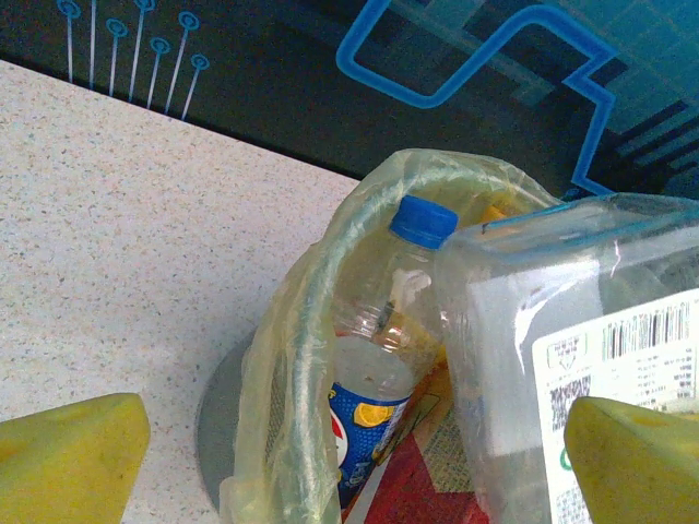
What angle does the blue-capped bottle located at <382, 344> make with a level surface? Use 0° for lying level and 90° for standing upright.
27 deg.
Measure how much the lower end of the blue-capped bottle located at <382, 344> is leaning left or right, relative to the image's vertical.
Left by 12 deg.
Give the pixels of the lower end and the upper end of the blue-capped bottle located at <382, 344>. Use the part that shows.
<346, 509> and <414, 196>
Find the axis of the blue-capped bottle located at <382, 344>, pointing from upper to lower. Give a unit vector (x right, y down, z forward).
(-0.21, 0.98, 0.03)
